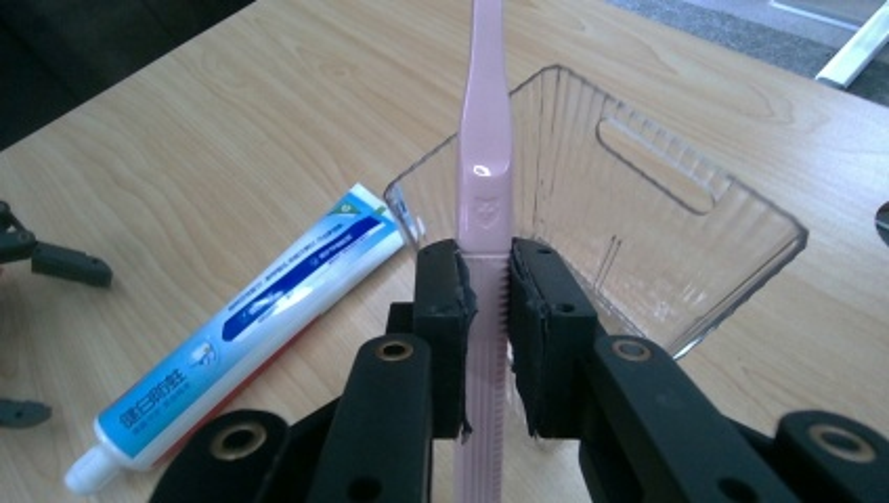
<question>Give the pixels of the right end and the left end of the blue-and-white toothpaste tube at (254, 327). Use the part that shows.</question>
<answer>(386, 208) and (73, 491)</answer>
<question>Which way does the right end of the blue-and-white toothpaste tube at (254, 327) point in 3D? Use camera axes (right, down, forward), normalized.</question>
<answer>[0.64, -0.66, 0.40]</answer>
